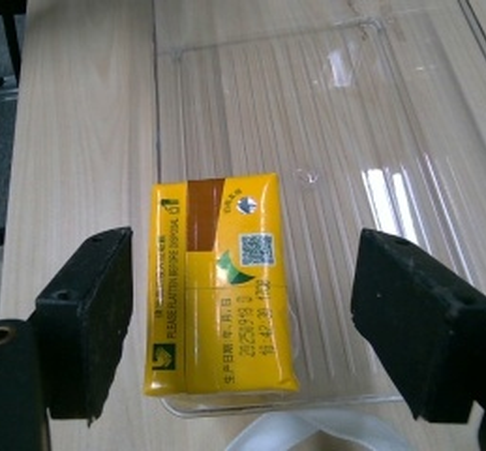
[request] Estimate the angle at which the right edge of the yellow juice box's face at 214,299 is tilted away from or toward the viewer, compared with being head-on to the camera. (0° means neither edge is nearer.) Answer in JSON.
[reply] {"direction": "toward", "degrees": 5}
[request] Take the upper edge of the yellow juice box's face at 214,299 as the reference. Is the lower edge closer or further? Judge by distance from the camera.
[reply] Closer.
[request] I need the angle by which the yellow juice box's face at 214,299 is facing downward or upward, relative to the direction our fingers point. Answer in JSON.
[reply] {"direction": "up", "degrees": 42}
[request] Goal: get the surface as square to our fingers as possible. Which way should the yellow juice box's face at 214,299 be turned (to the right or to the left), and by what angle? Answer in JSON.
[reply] {"turn": "right", "degrees": 10}
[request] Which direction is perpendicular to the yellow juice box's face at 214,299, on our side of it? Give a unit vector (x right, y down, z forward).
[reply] x=-0.03, y=-0.40, z=-0.92
